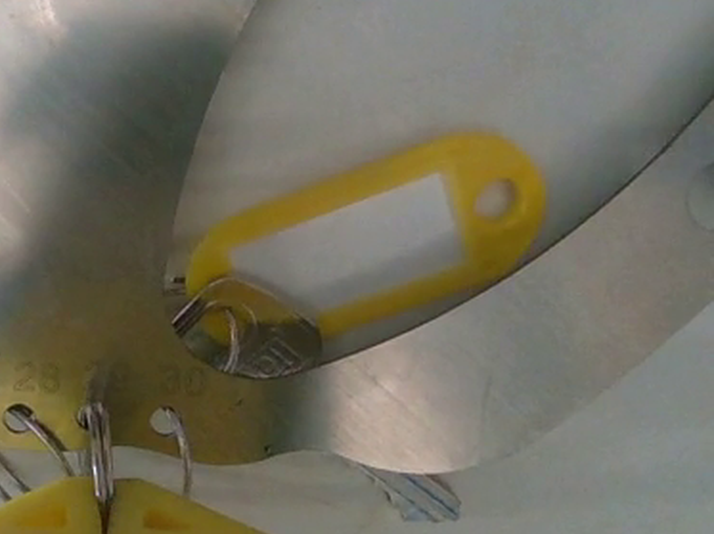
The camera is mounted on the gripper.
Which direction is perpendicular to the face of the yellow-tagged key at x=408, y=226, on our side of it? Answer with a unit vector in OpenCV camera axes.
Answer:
(0.23, 0.24, -0.94)
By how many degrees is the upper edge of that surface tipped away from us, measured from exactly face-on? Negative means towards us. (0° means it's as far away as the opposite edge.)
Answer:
-12
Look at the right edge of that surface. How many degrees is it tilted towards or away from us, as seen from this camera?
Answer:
17° away from us
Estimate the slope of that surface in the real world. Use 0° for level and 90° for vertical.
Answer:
1°
